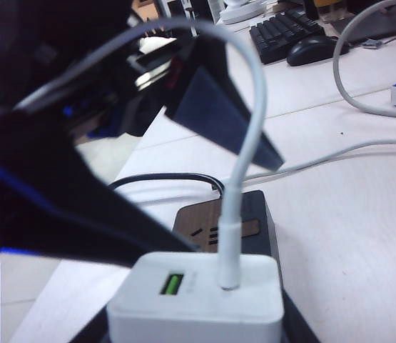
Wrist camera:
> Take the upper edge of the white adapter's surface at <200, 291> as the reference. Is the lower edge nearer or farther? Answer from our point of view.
Nearer
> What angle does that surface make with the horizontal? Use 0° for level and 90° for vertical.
20 degrees
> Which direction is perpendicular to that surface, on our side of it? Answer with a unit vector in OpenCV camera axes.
x=-0.04, y=-0.94, z=-0.34
